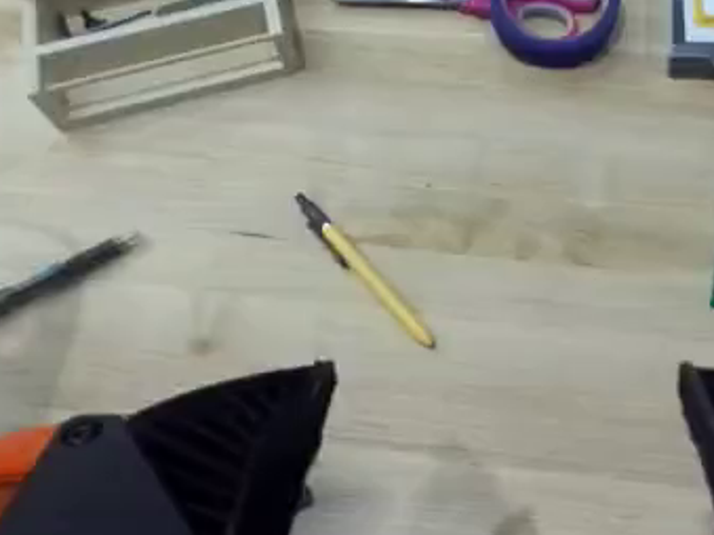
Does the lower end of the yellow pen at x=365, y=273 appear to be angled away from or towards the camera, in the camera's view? towards
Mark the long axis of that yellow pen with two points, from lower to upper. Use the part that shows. x=432, y=346 and x=295, y=196
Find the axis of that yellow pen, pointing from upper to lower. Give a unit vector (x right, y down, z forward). x=0.60, y=0.66, z=-0.45
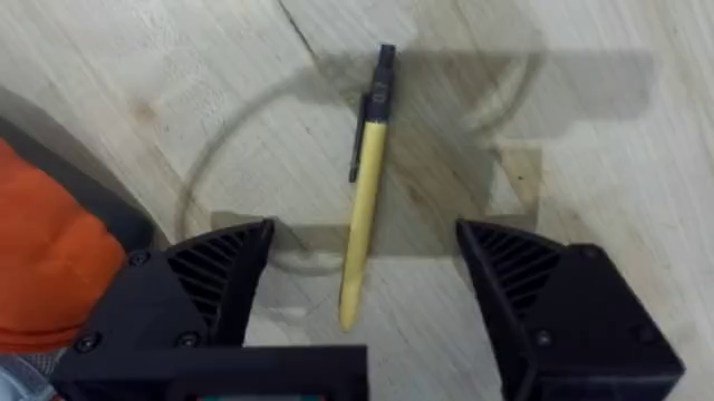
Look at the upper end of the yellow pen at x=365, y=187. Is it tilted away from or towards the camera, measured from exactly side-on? towards
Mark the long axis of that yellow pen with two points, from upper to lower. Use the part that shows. x=383, y=44 and x=346, y=330
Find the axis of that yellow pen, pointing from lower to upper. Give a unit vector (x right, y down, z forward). x=0.12, y=-0.94, z=-0.31
